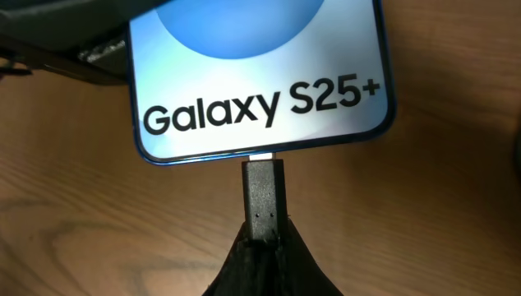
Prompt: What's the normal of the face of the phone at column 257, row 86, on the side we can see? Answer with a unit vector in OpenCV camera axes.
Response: [-0.11, -0.05, -0.99]

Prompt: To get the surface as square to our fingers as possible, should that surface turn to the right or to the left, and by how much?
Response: turn it 7° to the right

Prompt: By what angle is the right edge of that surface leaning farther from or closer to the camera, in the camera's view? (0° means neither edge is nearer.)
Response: 7° closer to the camera

